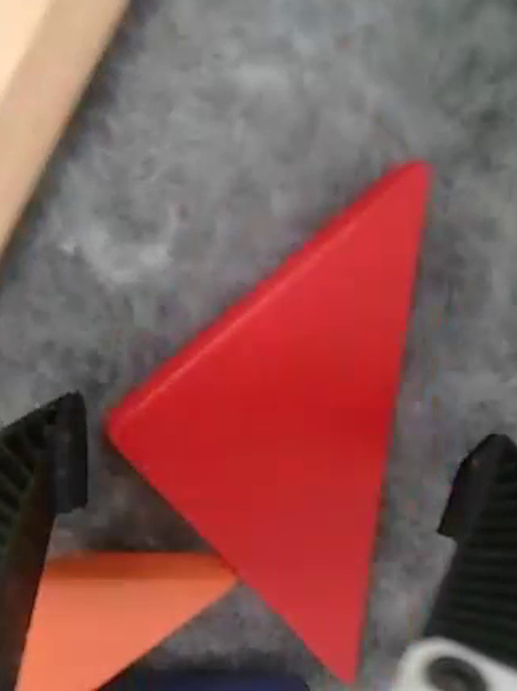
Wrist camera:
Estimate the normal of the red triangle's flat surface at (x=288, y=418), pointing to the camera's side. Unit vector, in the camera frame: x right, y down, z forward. x=0.25, y=0.27, z=-0.93
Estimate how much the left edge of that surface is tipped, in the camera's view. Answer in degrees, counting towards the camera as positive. 17
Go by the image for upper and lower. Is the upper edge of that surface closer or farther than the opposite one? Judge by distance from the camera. Closer
